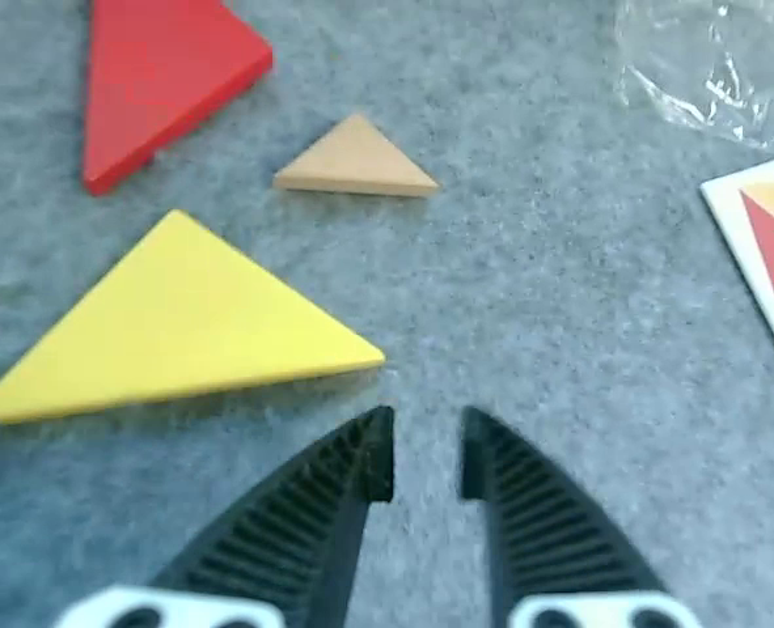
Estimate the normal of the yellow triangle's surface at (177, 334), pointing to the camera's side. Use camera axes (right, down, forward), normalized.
(0.19, -0.31, -0.93)

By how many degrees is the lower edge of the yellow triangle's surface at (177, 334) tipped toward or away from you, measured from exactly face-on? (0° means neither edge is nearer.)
toward by 16°

